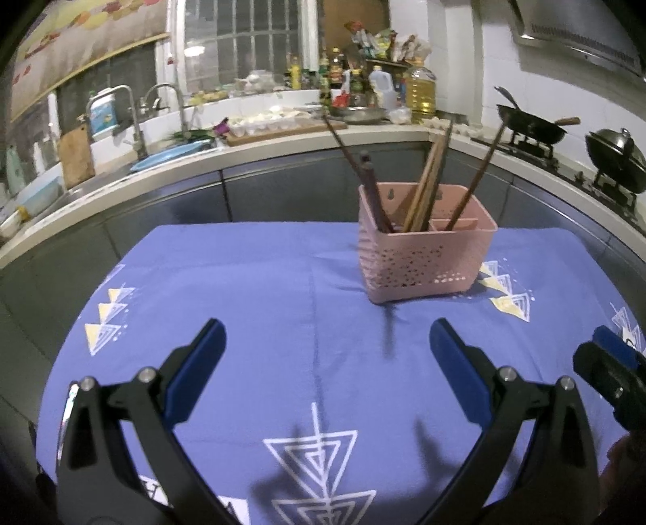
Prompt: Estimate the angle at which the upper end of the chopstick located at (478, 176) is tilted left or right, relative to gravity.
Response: 15° right

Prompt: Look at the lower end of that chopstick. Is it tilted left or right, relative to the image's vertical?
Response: left

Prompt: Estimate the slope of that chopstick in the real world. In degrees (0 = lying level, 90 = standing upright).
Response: 72°

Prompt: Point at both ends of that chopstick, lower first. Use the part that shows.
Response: (446, 231) and (506, 119)

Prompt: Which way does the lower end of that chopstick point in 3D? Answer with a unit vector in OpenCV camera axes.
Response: [-0.29, 0.73, 0.62]

